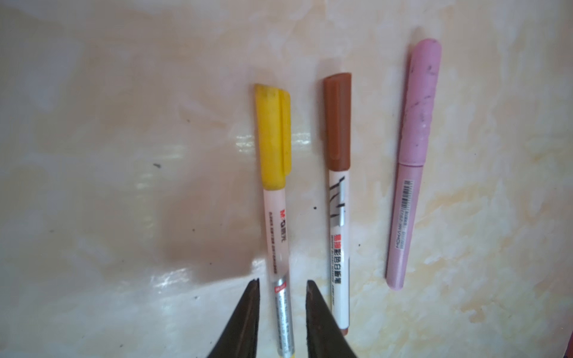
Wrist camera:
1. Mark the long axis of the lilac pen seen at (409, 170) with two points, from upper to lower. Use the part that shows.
(428, 38) and (392, 289)
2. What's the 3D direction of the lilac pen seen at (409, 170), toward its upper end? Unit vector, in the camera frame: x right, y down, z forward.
(-0.02, -0.96, -0.29)
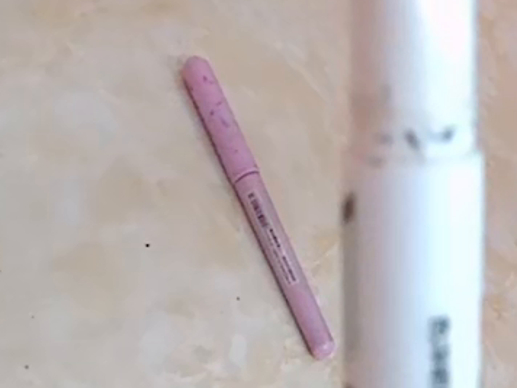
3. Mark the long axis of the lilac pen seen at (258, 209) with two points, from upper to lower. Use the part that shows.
(188, 56) and (326, 357)
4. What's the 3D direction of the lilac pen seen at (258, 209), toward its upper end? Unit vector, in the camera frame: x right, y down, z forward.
(-0.41, -0.85, 0.31)
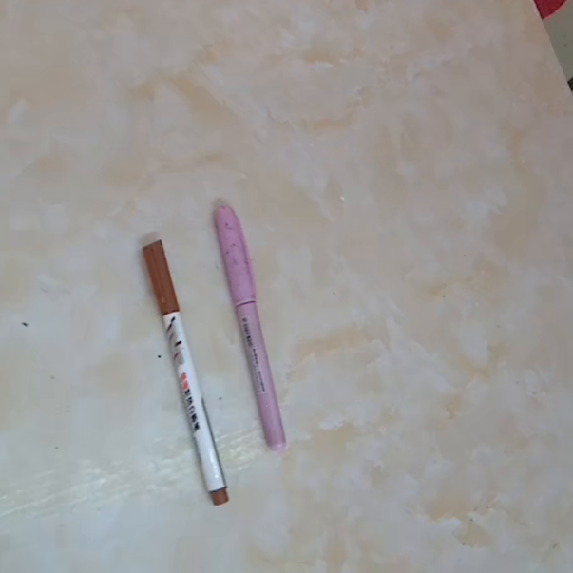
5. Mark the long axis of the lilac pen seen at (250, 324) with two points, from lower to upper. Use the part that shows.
(278, 450) and (222, 203)
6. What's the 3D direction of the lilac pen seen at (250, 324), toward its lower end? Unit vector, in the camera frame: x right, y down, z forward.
(0.24, 0.96, -0.14)
